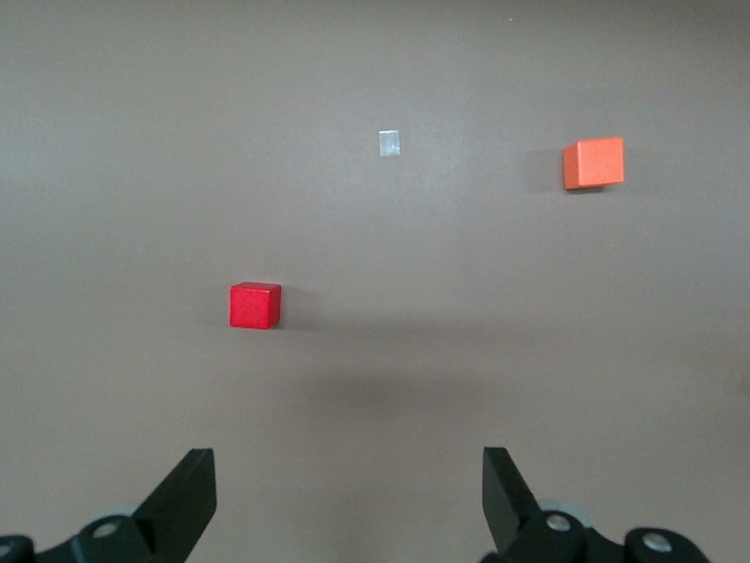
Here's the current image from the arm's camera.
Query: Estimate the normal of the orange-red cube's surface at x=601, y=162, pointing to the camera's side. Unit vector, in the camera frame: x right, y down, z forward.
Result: x=-0.14, y=0.17, z=-0.97
